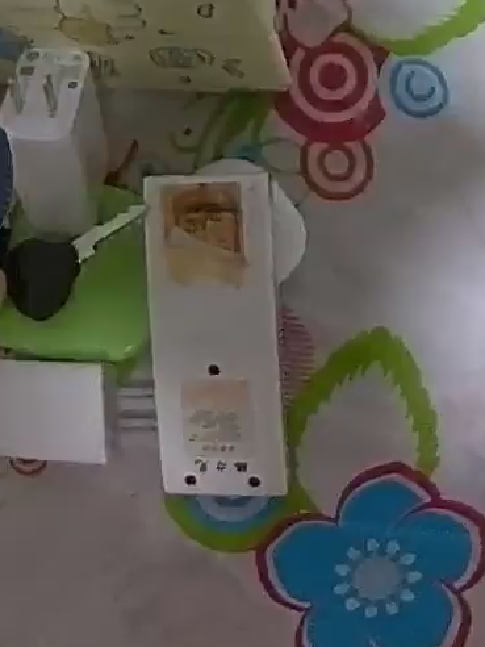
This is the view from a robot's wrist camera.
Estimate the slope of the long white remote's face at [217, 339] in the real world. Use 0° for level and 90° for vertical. 16°.
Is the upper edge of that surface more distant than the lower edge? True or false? False.
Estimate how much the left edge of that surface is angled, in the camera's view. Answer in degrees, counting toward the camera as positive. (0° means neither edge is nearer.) -11
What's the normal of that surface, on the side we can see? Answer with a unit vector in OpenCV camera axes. (-0.16, 0.19, -0.97)
